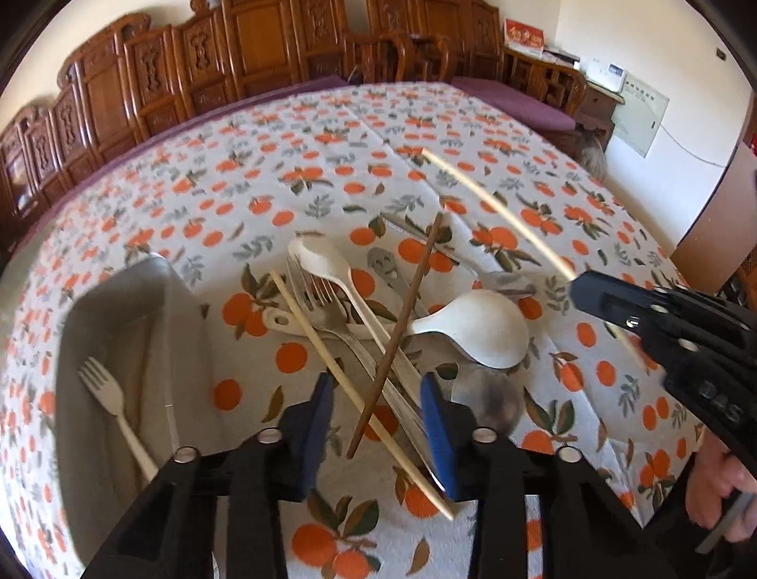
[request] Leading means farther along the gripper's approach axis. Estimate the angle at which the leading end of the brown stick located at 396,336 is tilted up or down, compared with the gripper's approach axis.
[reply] up by 42°
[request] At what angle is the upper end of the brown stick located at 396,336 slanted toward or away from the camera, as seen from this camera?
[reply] away from the camera by 34°
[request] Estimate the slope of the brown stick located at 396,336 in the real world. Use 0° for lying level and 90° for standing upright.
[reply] 0°
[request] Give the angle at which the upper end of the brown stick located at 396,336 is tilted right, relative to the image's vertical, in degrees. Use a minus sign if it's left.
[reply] 21
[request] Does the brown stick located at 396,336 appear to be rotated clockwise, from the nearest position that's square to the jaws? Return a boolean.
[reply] true
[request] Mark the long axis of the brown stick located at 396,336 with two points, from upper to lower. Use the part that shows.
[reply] 441,212 and 348,458
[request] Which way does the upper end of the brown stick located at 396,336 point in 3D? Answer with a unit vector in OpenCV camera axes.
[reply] [0.35, -0.75, 0.56]
